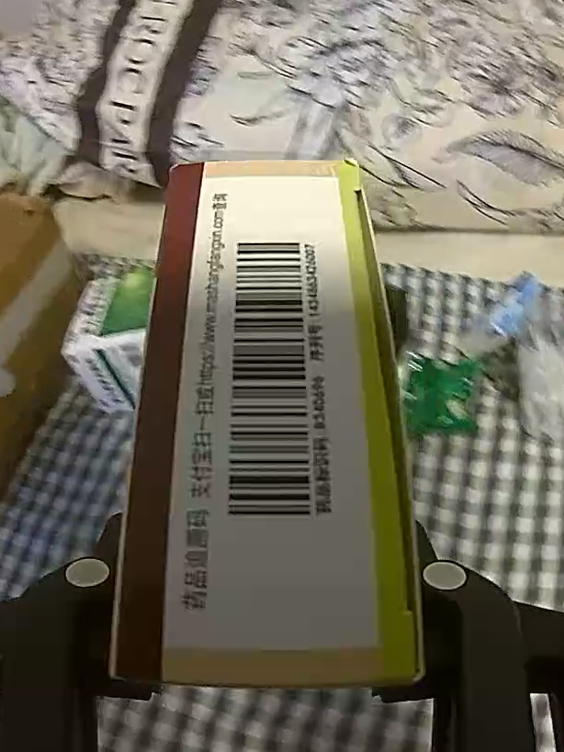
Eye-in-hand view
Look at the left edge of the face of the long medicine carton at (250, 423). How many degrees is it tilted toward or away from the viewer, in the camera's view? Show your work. Normal (right, down, forward): (-0.01, -0.50, -0.87)
Result: Away by 3 degrees
